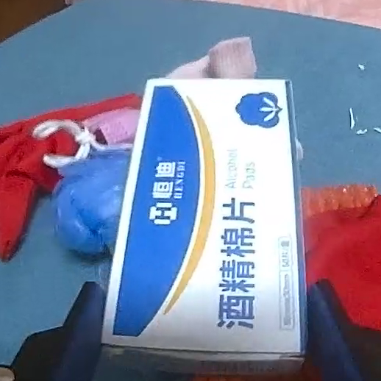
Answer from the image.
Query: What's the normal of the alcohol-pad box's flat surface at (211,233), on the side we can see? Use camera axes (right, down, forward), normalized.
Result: x=-0.07, y=-0.56, z=-0.83
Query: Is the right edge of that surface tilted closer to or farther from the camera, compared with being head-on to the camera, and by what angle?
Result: 2 degrees closer
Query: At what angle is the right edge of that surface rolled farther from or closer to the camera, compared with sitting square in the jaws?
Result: 3 degrees closer
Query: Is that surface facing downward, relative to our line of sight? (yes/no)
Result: no
